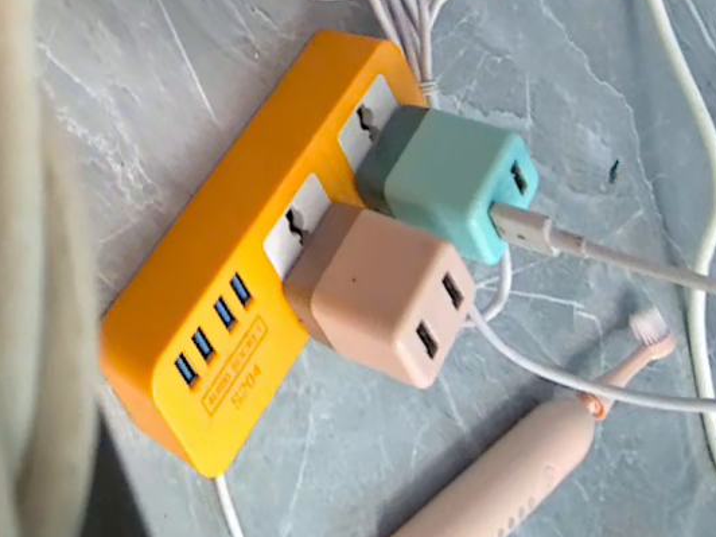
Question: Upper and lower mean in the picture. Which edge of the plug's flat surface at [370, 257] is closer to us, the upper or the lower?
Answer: the lower edge

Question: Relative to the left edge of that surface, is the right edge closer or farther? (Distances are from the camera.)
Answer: closer

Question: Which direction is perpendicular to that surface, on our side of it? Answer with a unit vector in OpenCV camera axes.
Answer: [-0.34, -0.55, -0.76]

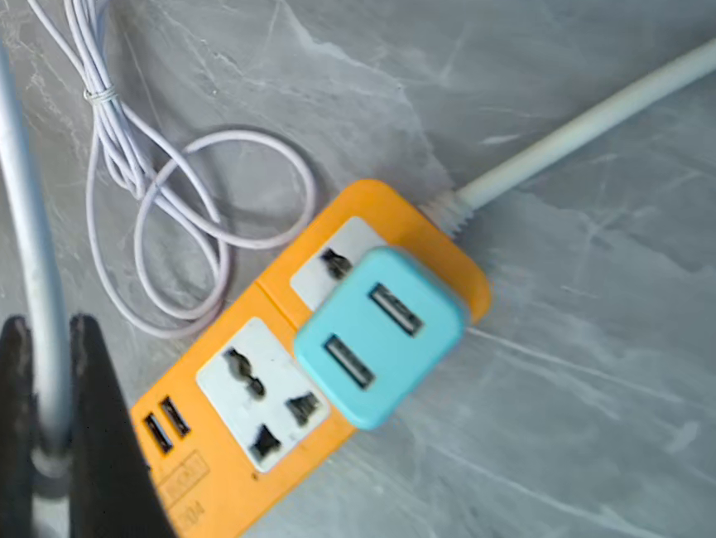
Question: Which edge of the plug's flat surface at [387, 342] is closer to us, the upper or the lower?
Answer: the upper edge

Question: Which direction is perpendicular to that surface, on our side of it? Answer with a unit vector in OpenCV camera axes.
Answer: [-0.02, 0.13, -0.99]

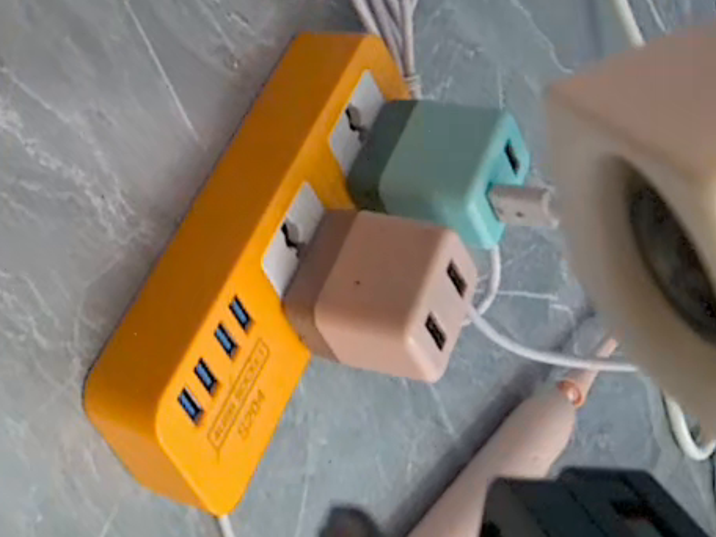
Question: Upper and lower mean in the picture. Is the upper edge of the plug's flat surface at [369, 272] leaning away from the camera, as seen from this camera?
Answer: yes

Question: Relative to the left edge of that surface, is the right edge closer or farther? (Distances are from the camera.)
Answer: closer

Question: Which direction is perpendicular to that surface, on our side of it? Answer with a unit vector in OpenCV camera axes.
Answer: [-0.38, -0.57, -0.73]

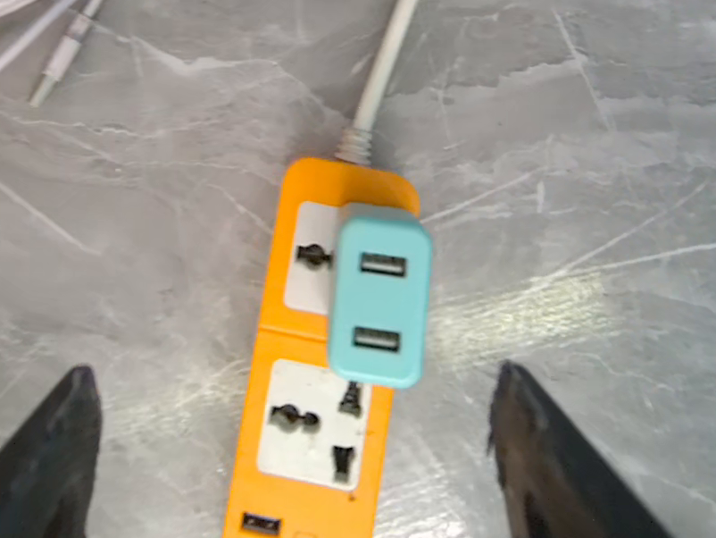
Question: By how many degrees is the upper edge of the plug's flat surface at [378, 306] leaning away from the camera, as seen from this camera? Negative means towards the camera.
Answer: -15

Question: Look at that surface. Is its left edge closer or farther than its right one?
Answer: closer

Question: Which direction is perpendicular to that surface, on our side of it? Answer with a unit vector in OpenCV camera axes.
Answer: [0.13, 0.21, -0.97]

